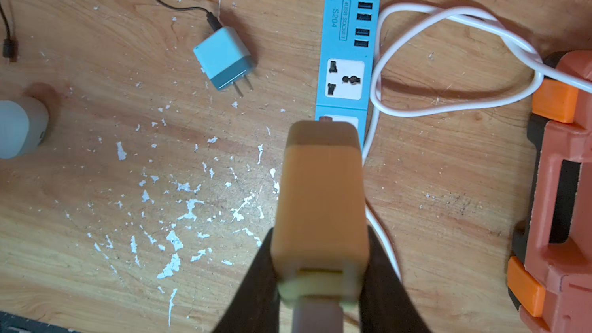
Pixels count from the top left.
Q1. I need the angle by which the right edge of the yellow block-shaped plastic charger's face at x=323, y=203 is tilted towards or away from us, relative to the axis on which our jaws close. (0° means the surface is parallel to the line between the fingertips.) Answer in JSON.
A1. {"direction": "towards", "degrees": 2}

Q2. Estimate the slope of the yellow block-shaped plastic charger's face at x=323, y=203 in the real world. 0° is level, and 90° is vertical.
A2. 51 degrees

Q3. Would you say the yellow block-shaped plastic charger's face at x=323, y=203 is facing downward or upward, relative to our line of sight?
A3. up

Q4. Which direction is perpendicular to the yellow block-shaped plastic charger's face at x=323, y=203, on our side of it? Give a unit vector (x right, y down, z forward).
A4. (-0.11, -0.46, -0.88)

